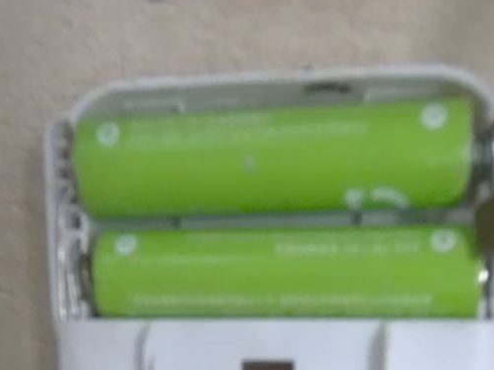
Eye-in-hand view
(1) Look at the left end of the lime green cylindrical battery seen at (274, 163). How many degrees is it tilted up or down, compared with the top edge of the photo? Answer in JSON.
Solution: {"direction": "down", "degrees": 2}
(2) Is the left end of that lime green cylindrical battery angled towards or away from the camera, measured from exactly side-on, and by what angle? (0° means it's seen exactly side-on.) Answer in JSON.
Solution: {"direction": "away", "degrees": 7}
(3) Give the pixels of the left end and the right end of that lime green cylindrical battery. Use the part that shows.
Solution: (75, 171) and (476, 155)
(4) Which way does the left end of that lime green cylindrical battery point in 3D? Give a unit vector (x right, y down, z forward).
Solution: [-0.99, 0.04, 0.15]
